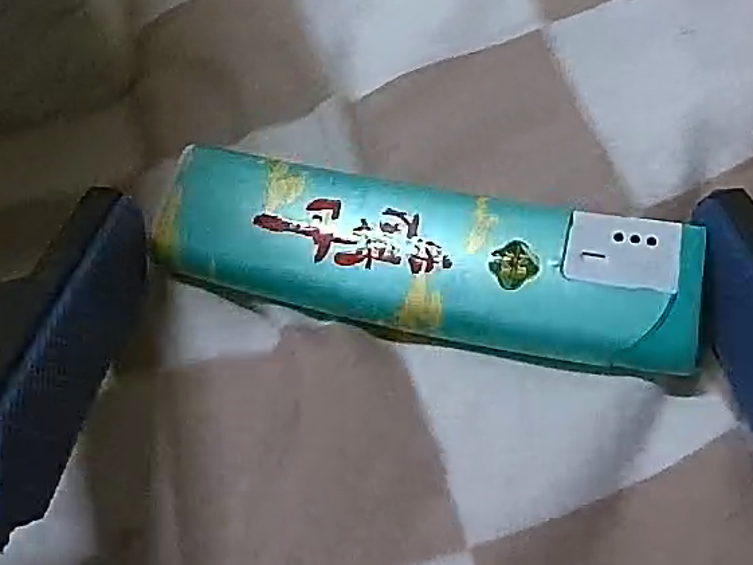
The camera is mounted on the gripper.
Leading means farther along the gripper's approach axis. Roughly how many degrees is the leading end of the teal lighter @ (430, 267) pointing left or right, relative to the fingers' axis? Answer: Left by 75 degrees.
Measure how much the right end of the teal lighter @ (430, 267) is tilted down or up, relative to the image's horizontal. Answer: Down by 11 degrees.
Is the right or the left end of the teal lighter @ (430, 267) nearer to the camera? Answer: Right.
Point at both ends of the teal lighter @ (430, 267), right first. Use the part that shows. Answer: (706, 310) and (158, 203)
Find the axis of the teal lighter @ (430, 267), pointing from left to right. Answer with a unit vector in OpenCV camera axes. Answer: x=0.95, y=0.21, z=-0.22
